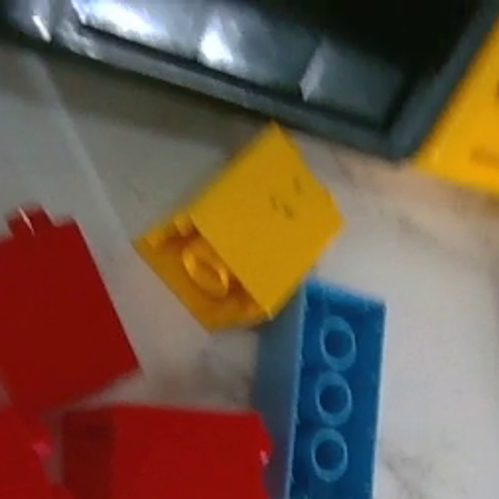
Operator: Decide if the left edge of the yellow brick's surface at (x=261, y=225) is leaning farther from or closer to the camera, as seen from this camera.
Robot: closer
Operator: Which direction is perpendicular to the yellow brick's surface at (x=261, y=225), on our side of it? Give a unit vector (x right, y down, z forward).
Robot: [0.54, -0.22, -0.81]
